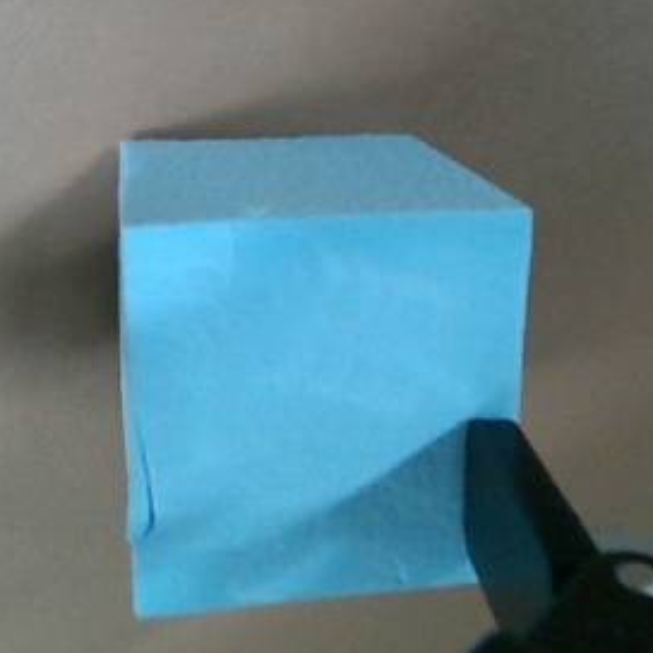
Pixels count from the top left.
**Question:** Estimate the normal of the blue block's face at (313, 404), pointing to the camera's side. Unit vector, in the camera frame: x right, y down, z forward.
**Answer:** x=0.20, y=0.37, z=-0.91

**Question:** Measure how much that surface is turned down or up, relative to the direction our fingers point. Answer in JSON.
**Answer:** {"direction": "down", "degrees": 4}

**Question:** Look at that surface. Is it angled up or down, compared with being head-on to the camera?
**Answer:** down

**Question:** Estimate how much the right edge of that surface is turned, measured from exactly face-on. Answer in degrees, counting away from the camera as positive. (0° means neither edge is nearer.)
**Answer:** 12

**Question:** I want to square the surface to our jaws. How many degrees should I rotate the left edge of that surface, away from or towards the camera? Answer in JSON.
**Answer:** {"turn": "away", "degrees": 7}

